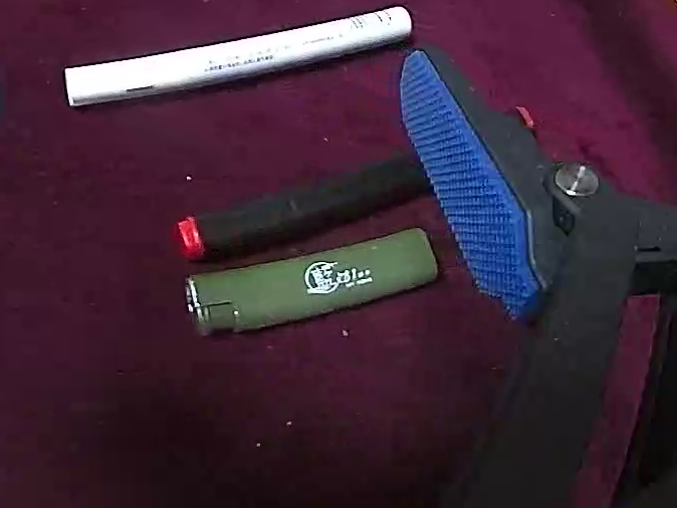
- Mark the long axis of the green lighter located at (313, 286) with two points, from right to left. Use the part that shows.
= (435, 252) and (189, 310)
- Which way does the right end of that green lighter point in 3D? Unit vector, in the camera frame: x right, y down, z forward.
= x=0.90, y=-0.21, z=0.37
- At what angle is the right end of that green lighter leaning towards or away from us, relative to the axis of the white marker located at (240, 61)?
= Away by 1 degree
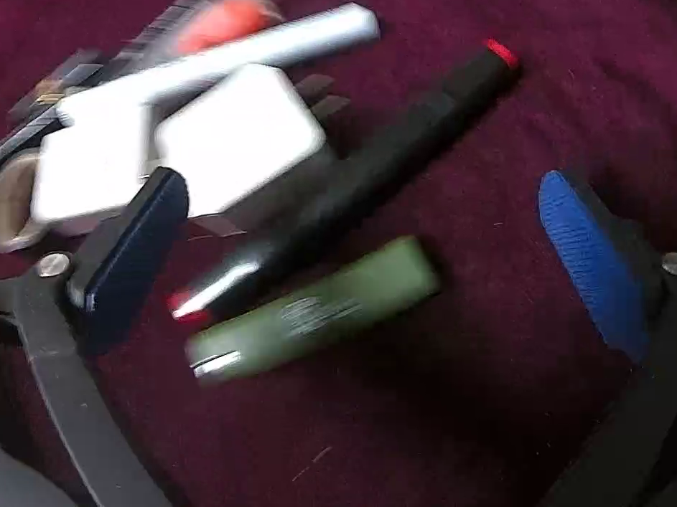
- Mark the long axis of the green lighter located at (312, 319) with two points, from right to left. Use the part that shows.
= (429, 260) and (191, 365)
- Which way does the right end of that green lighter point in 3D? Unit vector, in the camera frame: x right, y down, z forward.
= x=0.87, y=-0.46, z=-0.18
